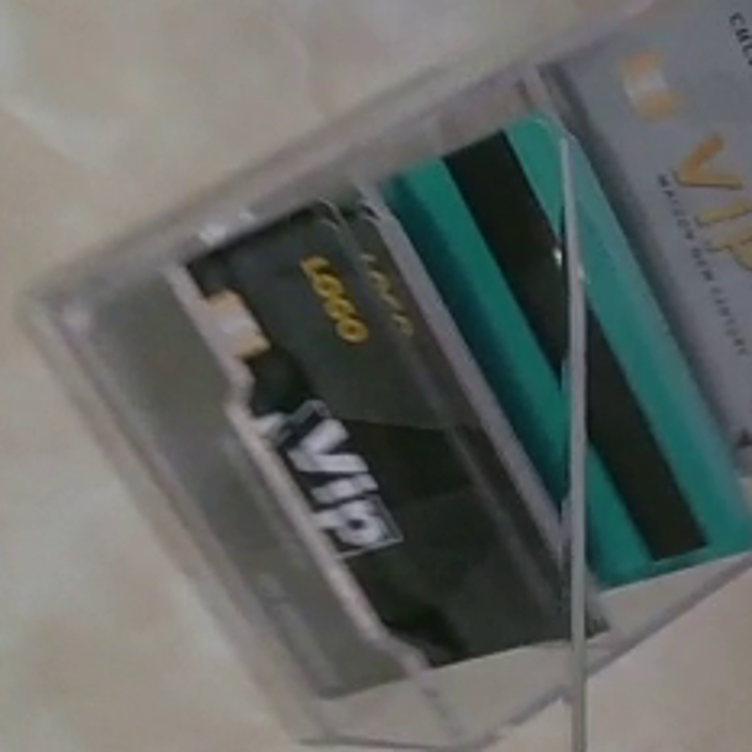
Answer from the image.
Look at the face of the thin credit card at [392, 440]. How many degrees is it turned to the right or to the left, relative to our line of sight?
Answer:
23 deg to the left
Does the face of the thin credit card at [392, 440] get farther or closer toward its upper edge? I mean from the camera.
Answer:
closer
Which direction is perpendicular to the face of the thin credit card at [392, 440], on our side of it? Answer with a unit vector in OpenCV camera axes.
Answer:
[-0.36, 0.42, -0.83]
